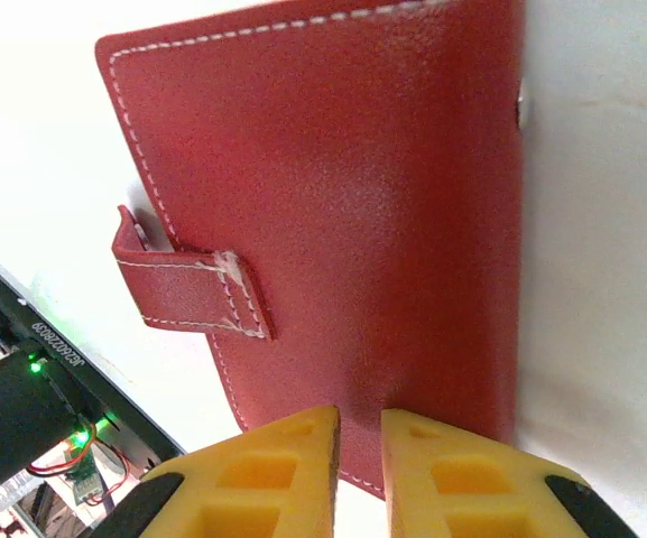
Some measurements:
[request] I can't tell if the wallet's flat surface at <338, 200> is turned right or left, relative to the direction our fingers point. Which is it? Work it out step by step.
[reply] Normal (right, down, forward): [-0.53, 0.48, -0.71]
Fingers: [0.08, -0.45, 0.89]
Result: Left.
